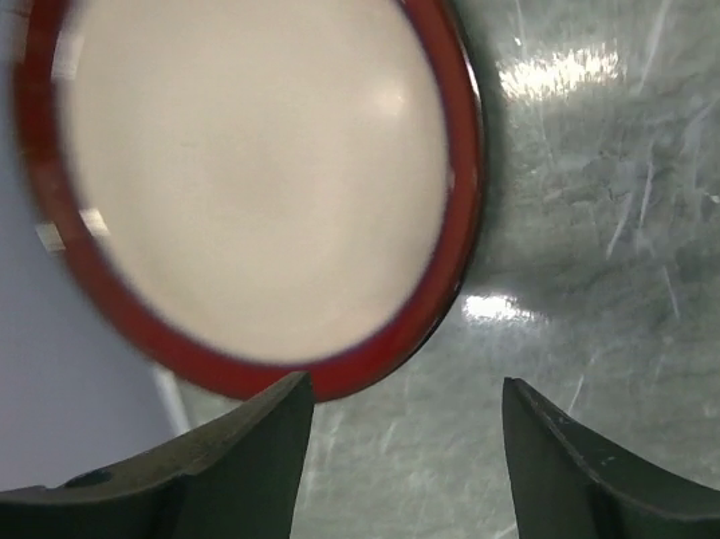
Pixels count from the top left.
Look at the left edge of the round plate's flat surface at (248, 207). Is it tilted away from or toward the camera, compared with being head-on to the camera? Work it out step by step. Normal (right, down, forward): (-0.36, 0.24, -0.90)
Result: away
